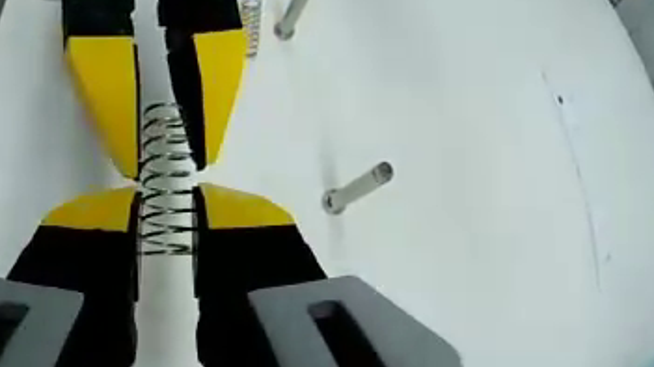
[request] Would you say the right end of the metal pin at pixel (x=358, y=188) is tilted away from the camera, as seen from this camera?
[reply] Nope
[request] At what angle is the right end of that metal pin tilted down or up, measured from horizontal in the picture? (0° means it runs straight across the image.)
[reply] 31° up
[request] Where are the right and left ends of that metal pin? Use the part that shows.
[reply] (x=391, y=167) and (x=324, y=207)
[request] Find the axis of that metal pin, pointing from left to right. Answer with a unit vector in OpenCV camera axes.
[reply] [0.46, -0.29, -0.84]
